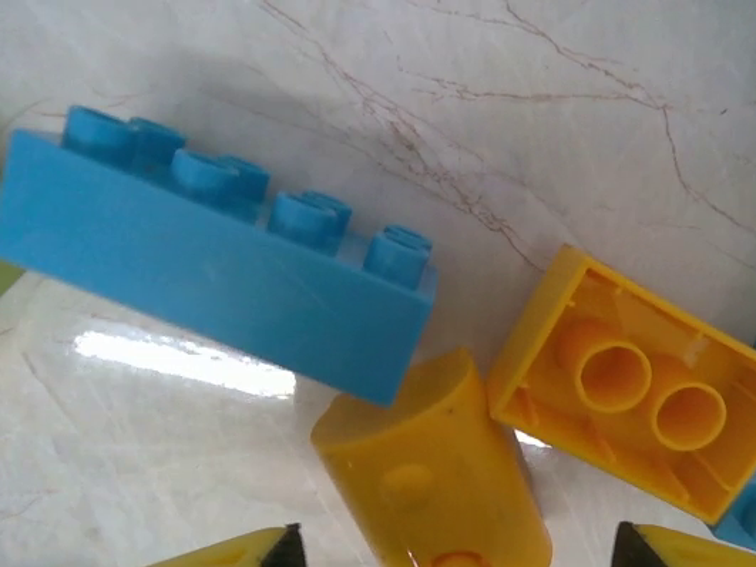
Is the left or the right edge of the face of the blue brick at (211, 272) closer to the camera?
right
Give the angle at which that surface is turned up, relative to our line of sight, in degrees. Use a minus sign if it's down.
-11
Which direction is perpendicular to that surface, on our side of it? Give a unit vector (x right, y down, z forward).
x=-0.12, y=0.19, z=-0.98
